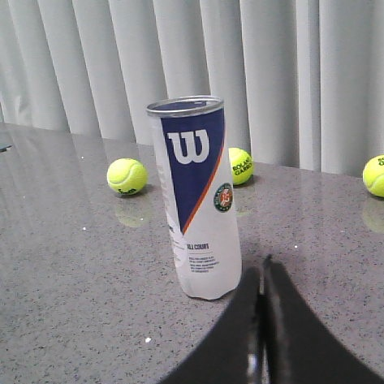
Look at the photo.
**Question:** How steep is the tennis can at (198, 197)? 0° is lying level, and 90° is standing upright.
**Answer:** 86°

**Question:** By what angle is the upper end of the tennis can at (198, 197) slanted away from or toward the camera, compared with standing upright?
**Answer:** 4° toward

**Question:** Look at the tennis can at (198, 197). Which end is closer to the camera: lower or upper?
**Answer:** Upper

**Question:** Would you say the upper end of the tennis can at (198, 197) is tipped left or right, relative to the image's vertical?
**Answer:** Left

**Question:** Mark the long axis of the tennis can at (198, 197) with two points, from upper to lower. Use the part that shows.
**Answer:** (181, 97) and (215, 298)

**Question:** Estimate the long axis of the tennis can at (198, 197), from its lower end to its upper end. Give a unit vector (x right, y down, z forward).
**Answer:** x=-0.16, y=-0.88, z=-0.44

